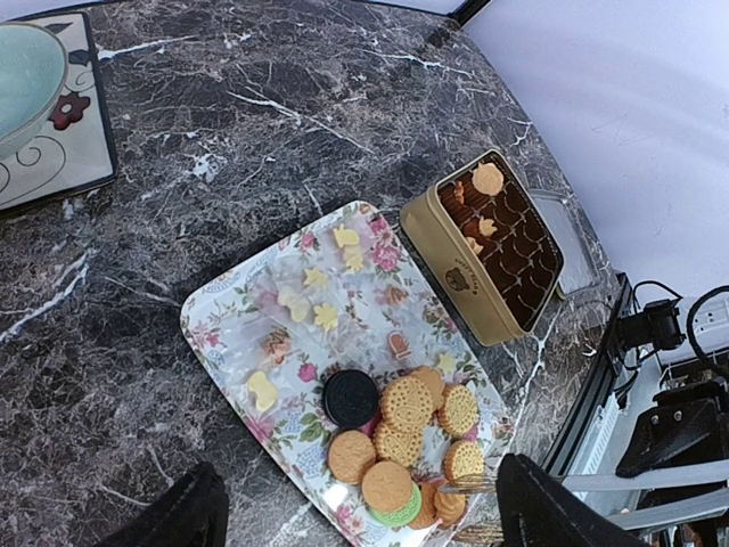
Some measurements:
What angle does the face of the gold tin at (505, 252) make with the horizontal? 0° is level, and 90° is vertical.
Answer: 4 degrees
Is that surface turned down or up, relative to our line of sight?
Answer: Up
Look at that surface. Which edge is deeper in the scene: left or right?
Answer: Right
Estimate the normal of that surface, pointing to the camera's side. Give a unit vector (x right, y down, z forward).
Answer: [0.48, -0.36, -0.80]
